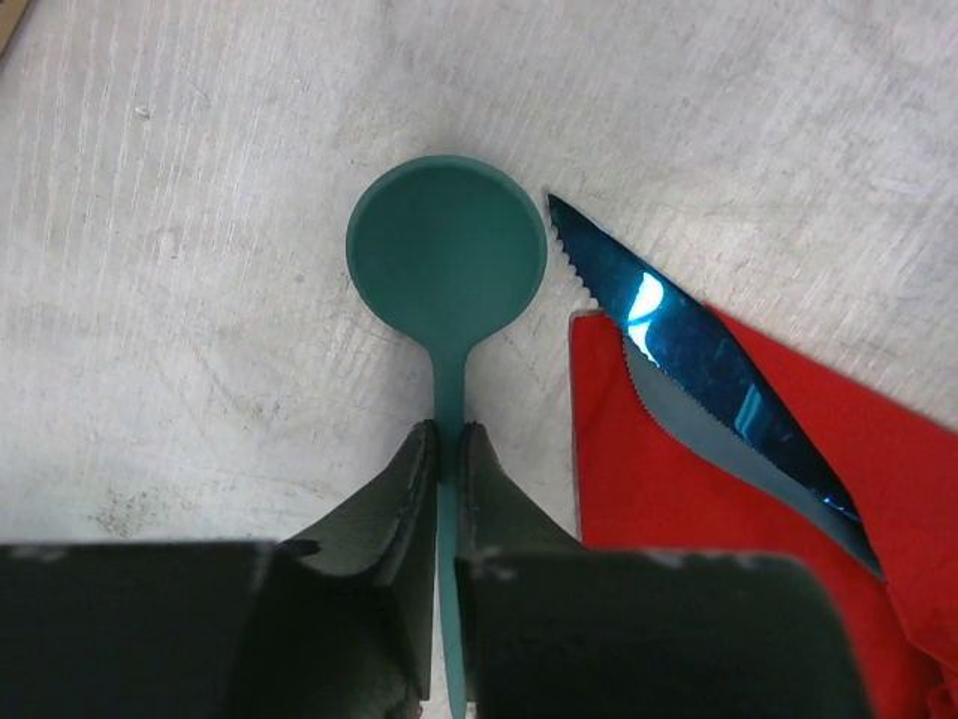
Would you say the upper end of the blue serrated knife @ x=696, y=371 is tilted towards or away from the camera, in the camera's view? Towards the camera
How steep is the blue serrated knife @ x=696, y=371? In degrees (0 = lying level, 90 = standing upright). 2 degrees
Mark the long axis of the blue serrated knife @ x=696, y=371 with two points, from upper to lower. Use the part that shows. x=543, y=200 and x=879, y=576
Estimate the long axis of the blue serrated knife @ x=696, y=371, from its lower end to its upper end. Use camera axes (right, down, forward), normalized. [-0.70, -0.68, -0.23]
